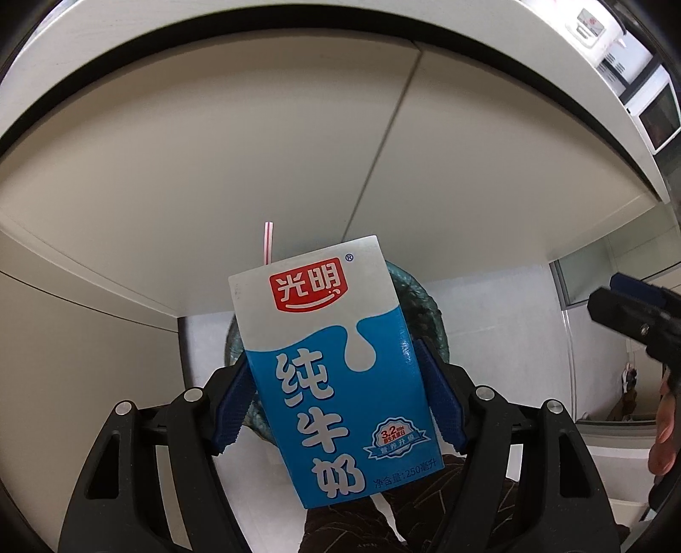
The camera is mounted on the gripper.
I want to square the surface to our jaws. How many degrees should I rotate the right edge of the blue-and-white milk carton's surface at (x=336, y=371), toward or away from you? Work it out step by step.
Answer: Normal (right, down, forward): [0.07, -0.28, -0.96]
Line between the fingertips: [1.00, 0.01, 0.02]
Result: turn it 3 degrees toward me
